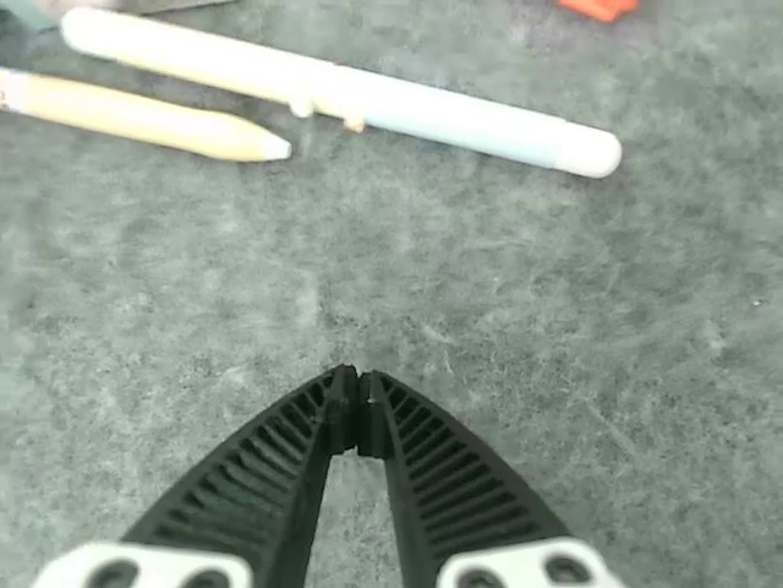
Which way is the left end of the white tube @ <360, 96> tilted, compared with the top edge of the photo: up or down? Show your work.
Ends: left <61, 21>; right <619, 161>
Result: Up

